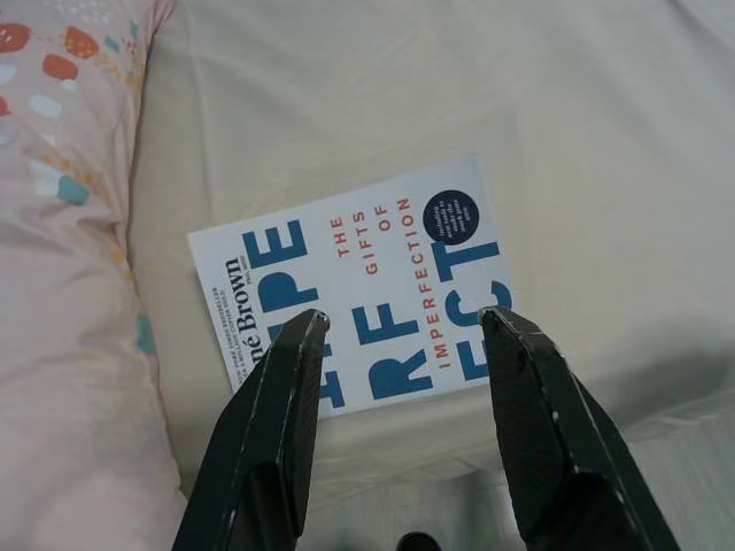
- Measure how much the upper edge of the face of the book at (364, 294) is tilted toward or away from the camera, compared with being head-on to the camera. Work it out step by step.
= Normal (right, down, forward): x=-0.10, y=0.00, z=-0.99
Result: toward the camera by 2°
